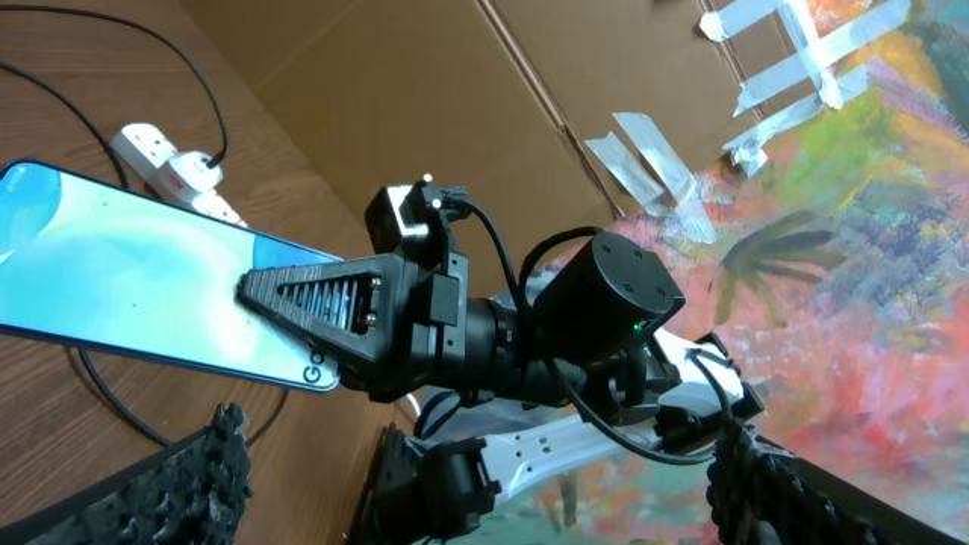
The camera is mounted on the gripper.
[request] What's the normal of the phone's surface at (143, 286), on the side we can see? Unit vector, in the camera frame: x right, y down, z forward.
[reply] (0.56, -0.35, -0.75)
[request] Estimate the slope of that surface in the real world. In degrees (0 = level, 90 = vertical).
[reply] 34°
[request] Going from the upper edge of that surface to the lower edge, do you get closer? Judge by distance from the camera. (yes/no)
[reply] Yes
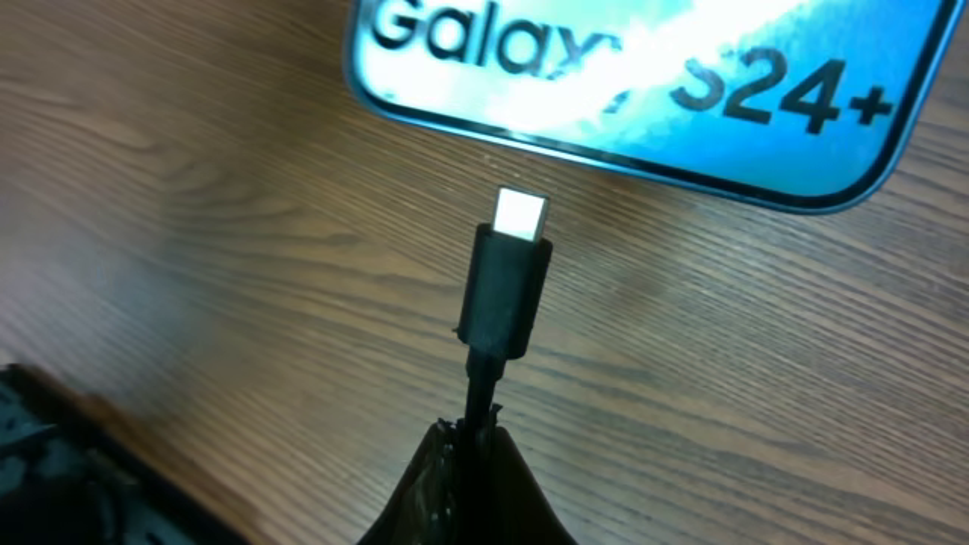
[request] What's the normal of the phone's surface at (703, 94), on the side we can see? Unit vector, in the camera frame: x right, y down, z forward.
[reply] (-0.26, 0.12, -0.96)
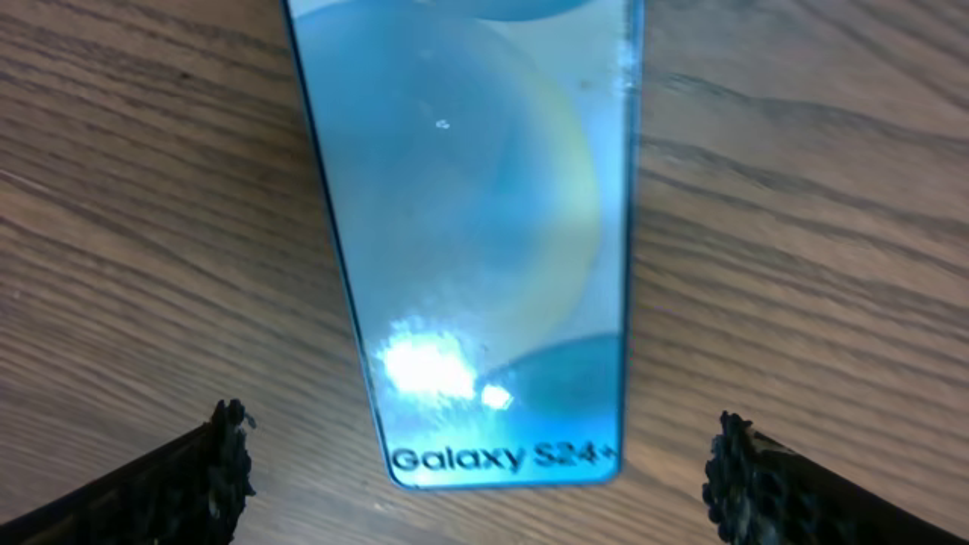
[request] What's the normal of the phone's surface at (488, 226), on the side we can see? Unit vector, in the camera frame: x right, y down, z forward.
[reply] (-0.04, 0.42, -0.91)
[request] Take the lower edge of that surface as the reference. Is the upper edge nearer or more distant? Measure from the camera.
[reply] Nearer
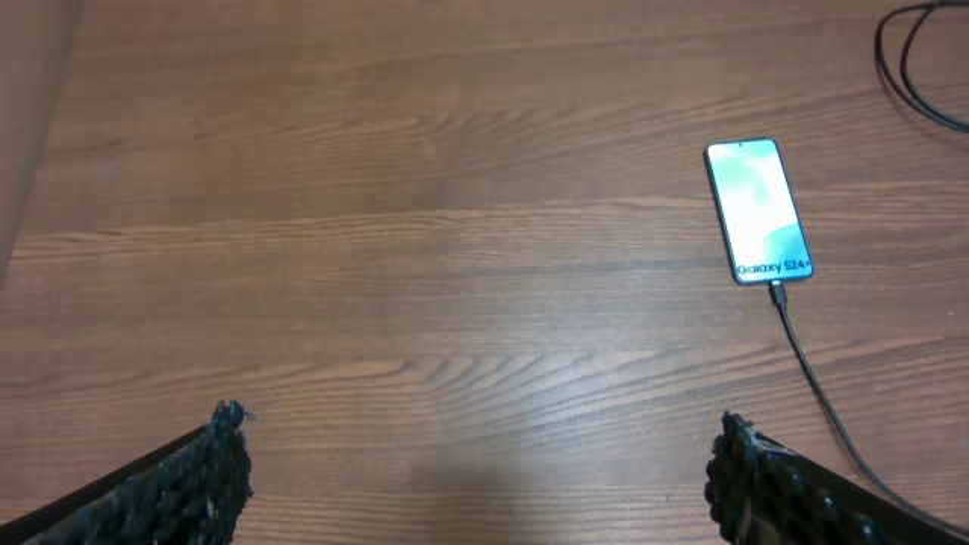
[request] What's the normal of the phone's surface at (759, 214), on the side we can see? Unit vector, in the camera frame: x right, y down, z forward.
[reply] (-0.08, -0.31, -0.95)
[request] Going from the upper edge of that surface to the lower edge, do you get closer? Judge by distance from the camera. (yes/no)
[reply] Yes
